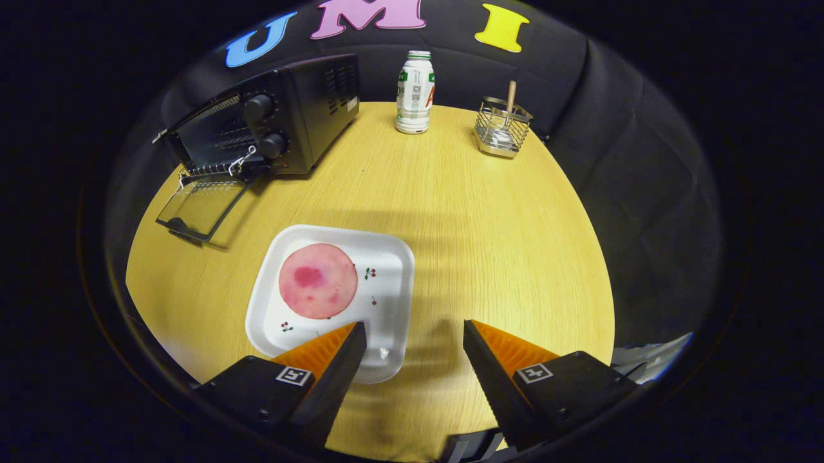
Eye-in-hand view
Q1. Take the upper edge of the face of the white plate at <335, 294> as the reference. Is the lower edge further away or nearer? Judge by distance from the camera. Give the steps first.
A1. Normal (right, down, forward): (0.04, -0.55, -0.83)
Result: nearer

